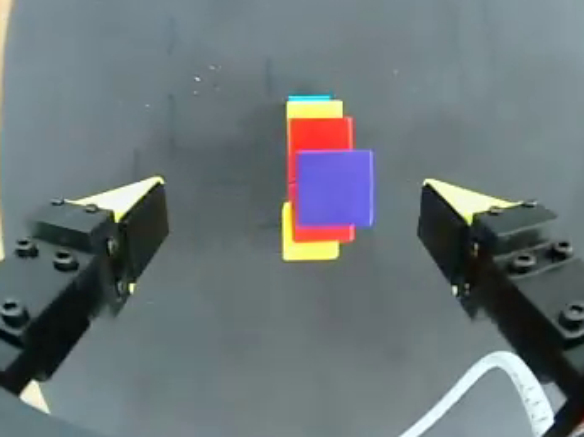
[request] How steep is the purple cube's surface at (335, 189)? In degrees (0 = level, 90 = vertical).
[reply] 10 degrees
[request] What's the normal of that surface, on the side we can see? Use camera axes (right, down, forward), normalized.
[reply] [0.02, 0.05, -1.00]
